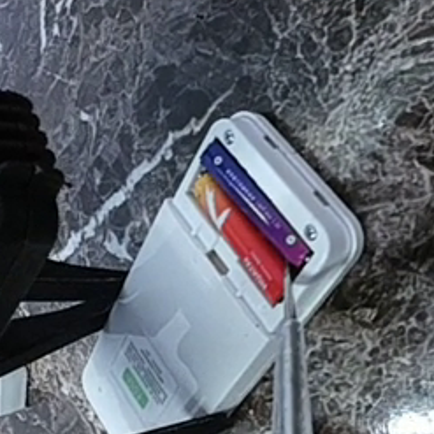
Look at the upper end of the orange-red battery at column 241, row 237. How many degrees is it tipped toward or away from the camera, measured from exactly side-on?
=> 25° away
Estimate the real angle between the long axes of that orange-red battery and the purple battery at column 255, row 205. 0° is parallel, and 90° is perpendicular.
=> 2°
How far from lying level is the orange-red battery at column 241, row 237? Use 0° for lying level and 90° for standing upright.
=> 2°
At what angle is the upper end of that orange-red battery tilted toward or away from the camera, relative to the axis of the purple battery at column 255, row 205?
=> 1° toward
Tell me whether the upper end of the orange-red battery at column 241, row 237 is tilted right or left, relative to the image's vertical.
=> left
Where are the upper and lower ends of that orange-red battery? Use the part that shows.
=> column 196, row 178 and column 287, row 295
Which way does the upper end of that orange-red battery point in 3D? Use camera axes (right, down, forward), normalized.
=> [-0.54, -0.70, 0.46]
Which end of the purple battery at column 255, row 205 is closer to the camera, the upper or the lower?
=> lower
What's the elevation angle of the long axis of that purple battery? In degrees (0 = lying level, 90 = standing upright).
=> 2°
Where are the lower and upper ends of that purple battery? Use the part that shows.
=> column 305, row 262 and column 205, row 148
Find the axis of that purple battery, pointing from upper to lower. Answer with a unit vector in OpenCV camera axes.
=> [0.56, 0.68, -0.47]
